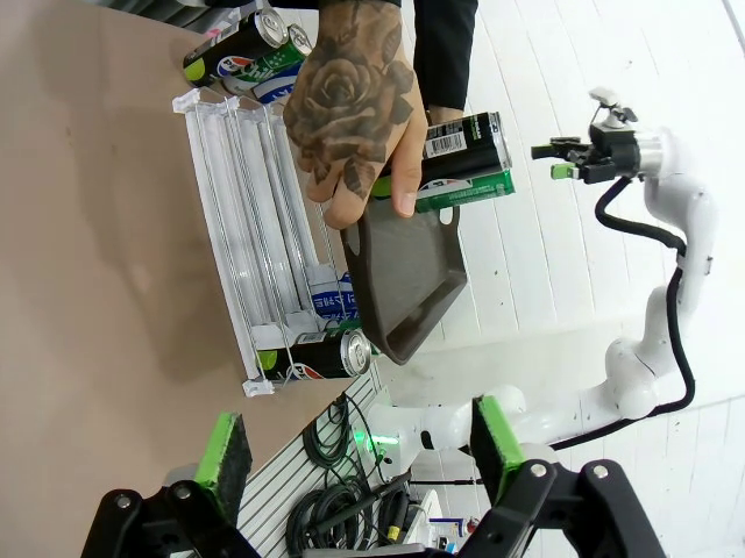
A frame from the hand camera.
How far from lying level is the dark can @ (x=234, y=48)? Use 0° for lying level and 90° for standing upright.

87 degrees

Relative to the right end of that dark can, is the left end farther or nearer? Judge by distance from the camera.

farther

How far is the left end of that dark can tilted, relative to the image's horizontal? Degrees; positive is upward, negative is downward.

-31

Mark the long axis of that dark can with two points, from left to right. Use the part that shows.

(x=187, y=78) and (x=282, y=20)

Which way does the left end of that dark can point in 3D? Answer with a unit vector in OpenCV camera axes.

(-0.89, 0.19, 0.41)

